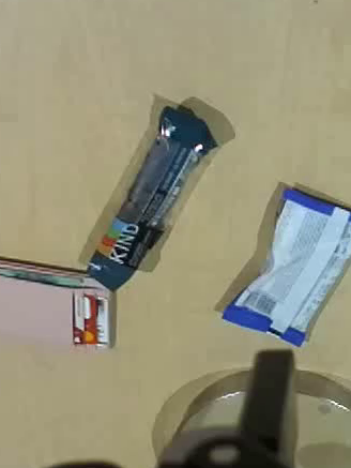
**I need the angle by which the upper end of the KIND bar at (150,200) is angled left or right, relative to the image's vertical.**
right by 26°

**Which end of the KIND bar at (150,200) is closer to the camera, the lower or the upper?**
the upper end

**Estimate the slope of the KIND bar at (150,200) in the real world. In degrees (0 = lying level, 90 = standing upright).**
1°

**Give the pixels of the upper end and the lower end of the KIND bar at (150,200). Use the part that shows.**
(193,112) and (106,287)

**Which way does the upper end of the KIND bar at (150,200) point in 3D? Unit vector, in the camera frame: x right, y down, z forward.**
x=0.40, y=-0.75, z=-0.53

